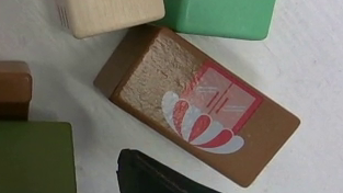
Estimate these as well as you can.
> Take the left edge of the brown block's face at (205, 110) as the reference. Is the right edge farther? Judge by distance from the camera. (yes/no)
yes
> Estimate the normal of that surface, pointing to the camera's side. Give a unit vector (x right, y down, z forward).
[0.34, 0.23, -0.91]
